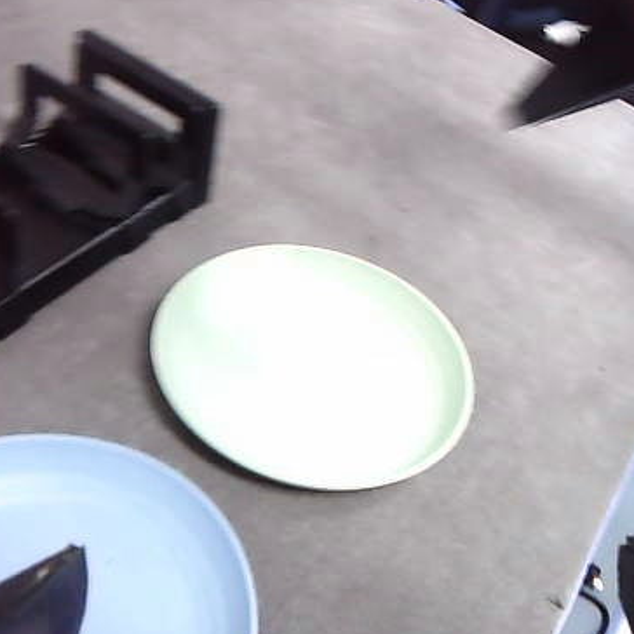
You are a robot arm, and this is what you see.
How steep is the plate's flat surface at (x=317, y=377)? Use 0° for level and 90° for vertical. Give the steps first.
Normal (right, down, forward): (0.21, -0.69, -0.69)
Up: (0.20, -0.70, -0.69)
Result: 1 degree
